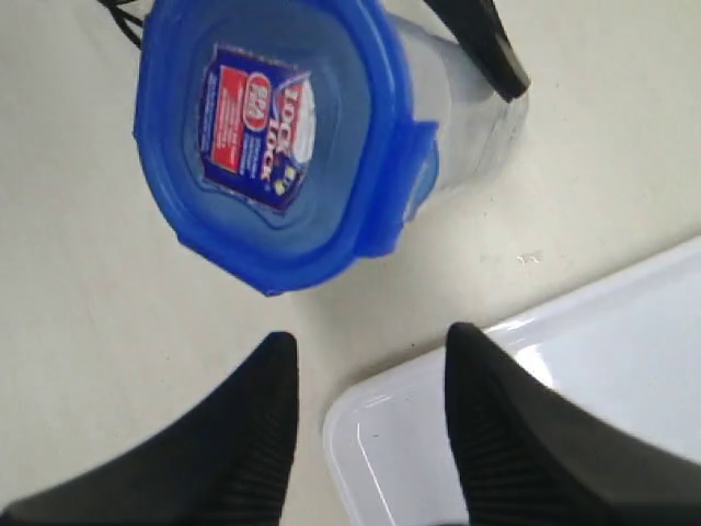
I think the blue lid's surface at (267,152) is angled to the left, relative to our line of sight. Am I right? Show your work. Normal (right, down, forward): x=-0.43, y=0.19, z=-0.88
Result: yes
